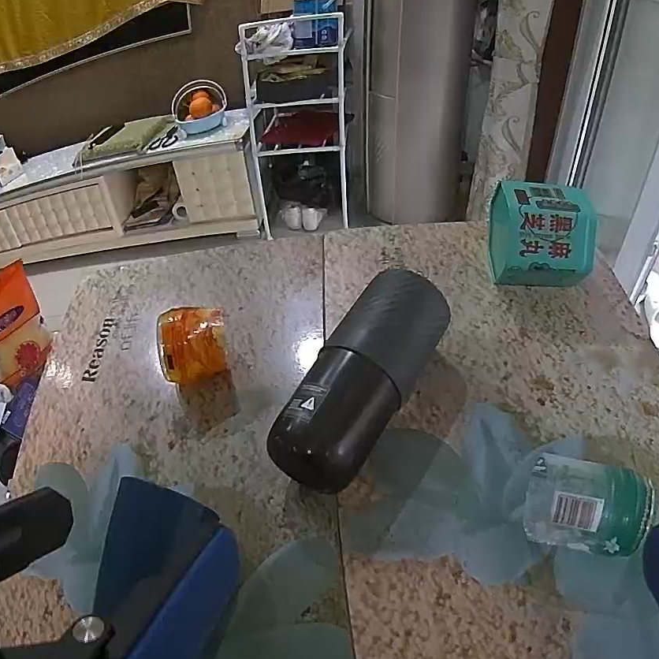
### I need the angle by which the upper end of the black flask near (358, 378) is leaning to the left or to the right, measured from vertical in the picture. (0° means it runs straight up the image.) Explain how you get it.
Ends: upper (421, 275); lower (299, 482)
Result: 30 deg right

